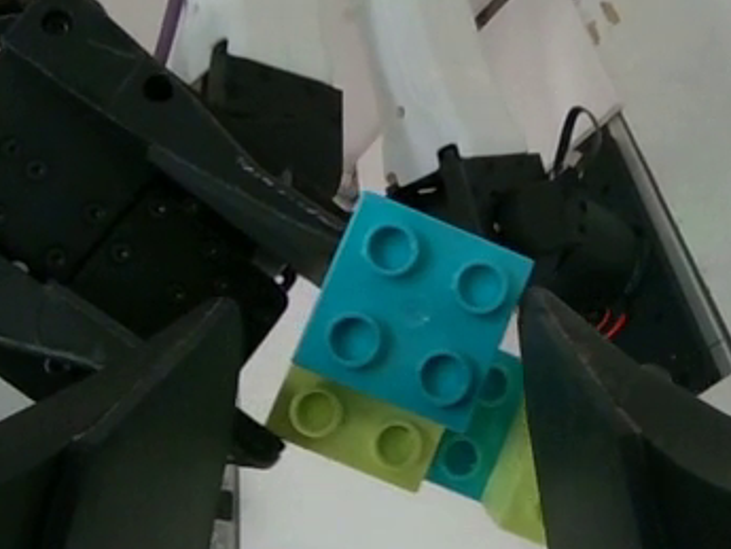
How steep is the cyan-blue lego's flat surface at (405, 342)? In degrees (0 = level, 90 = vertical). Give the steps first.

Normal (right, down, forward): x=0.06, y=0.06, z=-1.00
Up: x=-0.81, y=-0.32, z=-0.49
Result: 65°

